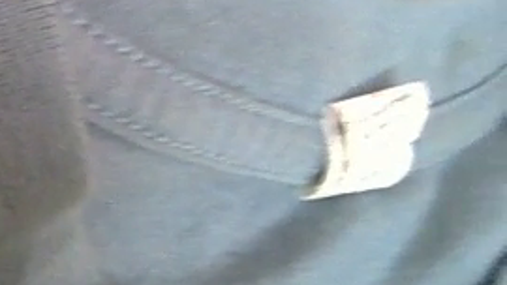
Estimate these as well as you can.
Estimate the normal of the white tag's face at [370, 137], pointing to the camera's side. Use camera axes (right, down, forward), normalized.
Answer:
(0.77, 0.18, -0.61)
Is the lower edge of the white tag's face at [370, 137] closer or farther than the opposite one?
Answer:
Farther
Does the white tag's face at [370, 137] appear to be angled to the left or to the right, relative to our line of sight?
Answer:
To the right
